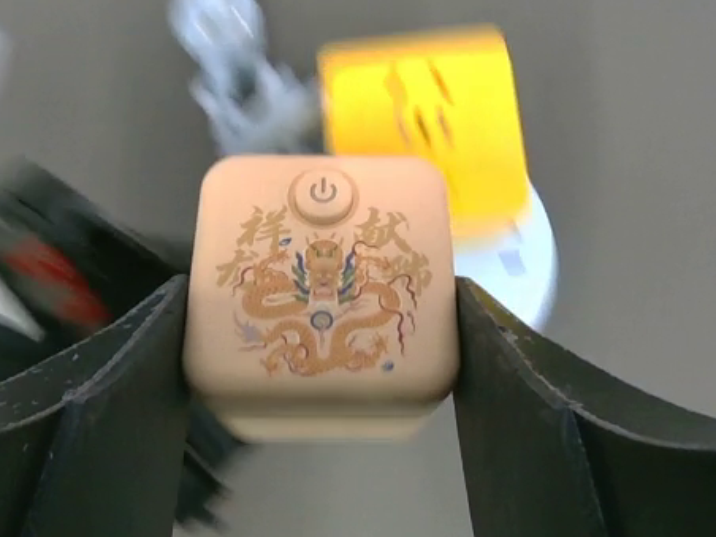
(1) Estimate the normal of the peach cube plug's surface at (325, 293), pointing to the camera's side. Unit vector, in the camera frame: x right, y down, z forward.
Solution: (0.05, -0.32, -0.95)
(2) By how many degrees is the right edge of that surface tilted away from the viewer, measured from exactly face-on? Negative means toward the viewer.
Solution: 0
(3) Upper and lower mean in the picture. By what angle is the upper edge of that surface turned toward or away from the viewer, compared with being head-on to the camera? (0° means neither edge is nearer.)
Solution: away by 16°
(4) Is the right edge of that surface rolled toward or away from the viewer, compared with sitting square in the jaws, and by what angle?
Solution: away by 1°
